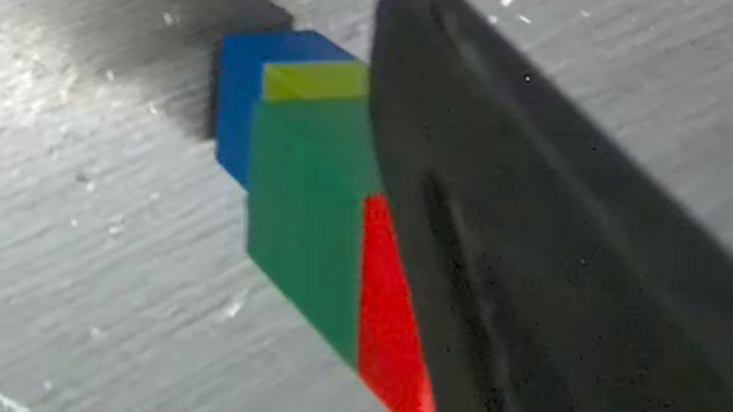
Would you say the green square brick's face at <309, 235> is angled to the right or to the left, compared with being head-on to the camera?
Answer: left
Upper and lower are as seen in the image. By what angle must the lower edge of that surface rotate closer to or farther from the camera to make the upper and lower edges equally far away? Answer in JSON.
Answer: {"turn": "closer", "degrees": 8}
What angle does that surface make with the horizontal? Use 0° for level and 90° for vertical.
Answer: 85°
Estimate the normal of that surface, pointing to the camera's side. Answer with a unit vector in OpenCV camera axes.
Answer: [-0.83, 0.08, -0.56]
